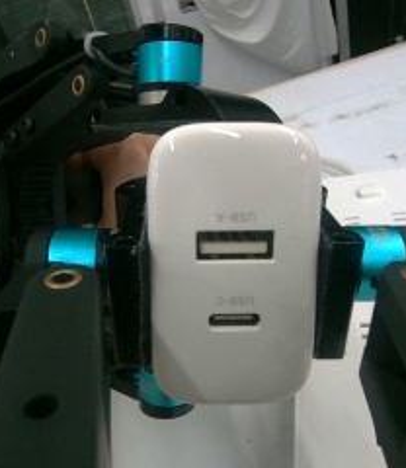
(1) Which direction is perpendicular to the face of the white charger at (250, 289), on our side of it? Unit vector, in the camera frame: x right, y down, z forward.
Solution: x=0.11, y=0.12, z=-0.99
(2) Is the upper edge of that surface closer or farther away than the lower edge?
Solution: Closer.
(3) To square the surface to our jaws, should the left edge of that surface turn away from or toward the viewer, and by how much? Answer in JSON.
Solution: {"turn": "away", "degrees": 3}
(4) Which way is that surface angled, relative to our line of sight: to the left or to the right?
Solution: Right.
